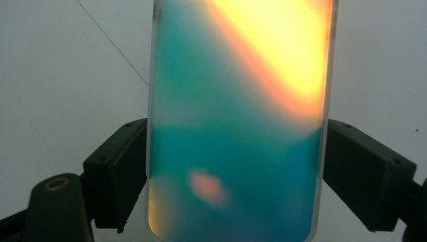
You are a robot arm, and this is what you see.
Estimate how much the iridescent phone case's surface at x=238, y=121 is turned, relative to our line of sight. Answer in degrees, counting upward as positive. -6
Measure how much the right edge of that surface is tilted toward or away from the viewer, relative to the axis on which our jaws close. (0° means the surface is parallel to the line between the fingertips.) 1 deg toward
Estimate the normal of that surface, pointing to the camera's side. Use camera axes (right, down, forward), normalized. [-0.01, 0.10, -1.00]
